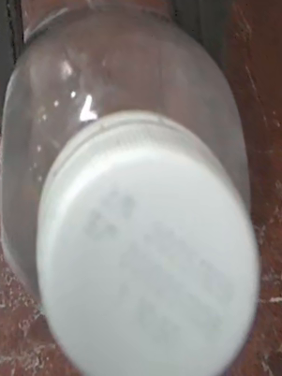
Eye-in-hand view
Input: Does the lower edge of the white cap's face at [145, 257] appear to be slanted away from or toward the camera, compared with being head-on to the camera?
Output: away
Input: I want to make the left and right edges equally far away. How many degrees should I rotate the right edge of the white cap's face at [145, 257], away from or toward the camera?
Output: turn it toward the camera by 6 degrees
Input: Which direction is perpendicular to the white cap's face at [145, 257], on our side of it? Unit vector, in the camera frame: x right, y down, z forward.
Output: (0.09, 0.31, -0.95)
